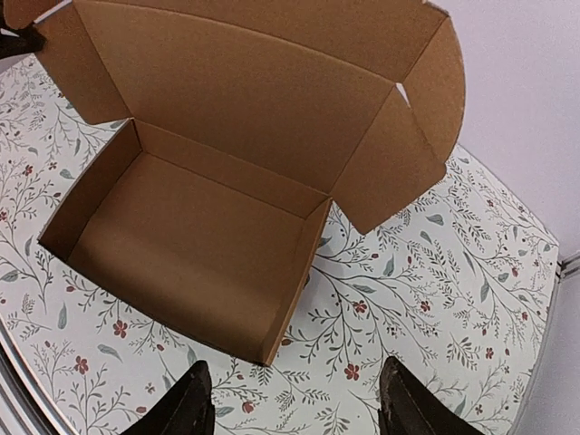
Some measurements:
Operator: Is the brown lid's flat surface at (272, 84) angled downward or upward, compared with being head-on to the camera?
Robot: Down
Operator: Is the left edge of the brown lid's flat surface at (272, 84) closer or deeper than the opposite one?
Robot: Deeper
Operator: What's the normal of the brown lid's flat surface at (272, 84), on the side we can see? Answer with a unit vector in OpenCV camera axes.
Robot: x=-0.36, y=0.87, z=-0.34
